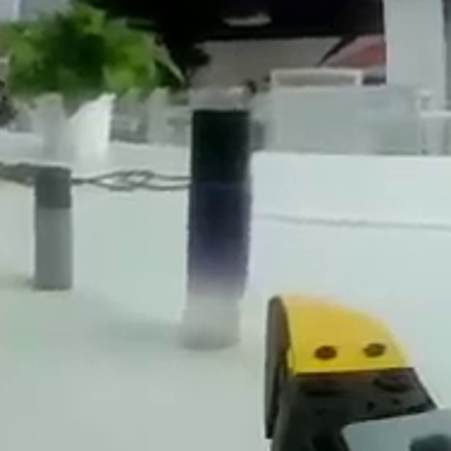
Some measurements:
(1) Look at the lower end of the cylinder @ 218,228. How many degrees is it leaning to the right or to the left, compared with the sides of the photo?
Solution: Left by 2°.
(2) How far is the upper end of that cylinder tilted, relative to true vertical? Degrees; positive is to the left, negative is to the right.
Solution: 1
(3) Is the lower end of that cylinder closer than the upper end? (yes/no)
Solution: No.
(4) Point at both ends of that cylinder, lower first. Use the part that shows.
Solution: 212,346 and 220,108
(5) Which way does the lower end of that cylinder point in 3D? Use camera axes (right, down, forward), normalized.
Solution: [-0.02, 0.98, 0.22]
